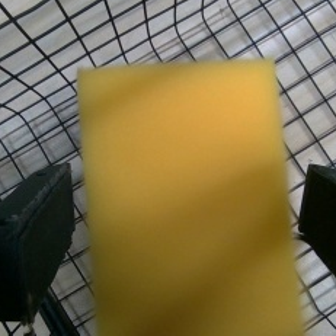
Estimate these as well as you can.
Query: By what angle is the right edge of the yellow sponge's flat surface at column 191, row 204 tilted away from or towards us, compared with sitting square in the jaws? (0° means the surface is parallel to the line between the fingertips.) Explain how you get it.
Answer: Normal (right, down, forward): [0.02, -0.09, -1.00]
Line between the fingertips: [1.00, 0.00, 0.02]
Result: 0°
